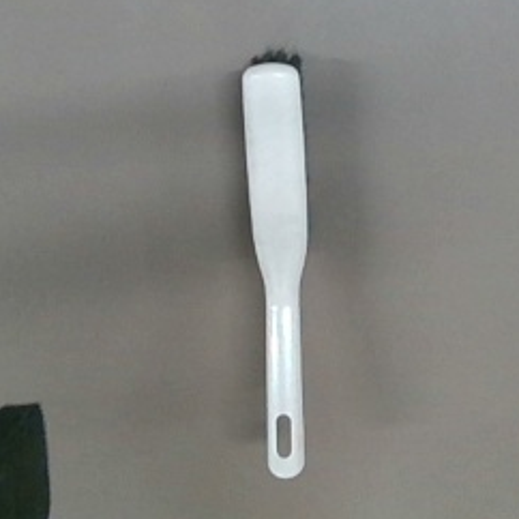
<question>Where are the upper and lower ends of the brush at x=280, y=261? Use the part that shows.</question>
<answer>x=271, y=61 and x=290, y=477</answer>
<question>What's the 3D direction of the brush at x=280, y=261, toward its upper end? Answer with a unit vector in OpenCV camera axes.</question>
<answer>[-0.05, -0.96, -0.28]</answer>
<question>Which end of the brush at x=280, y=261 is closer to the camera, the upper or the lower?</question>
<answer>Upper.</answer>
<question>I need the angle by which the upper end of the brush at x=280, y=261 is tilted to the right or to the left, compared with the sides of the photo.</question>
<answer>Left by 3 degrees.</answer>
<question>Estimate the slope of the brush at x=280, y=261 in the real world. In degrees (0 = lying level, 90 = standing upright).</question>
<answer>3 degrees.</answer>
